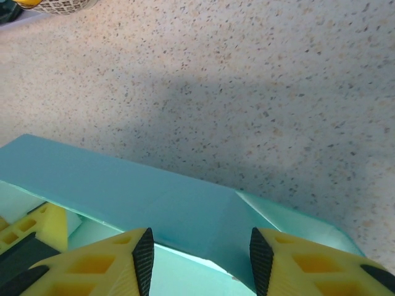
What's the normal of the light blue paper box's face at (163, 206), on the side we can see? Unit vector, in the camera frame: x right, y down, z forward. x=-0.09, y=-0.77, z=-0.63
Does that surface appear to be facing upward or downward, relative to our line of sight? up
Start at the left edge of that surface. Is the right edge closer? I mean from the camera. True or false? true
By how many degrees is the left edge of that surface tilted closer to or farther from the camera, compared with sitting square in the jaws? 4° farther
